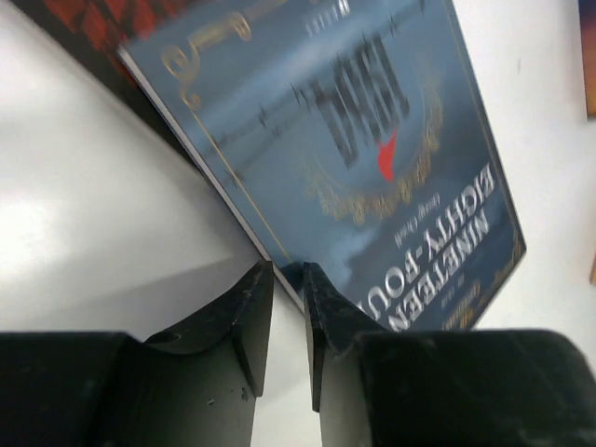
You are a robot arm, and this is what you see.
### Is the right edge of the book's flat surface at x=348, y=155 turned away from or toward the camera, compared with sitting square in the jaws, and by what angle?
30° away from the camera

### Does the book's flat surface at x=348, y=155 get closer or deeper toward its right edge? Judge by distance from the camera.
deeper

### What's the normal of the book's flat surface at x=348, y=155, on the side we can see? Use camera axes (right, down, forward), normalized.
[0.49, 0.11, -0.86]

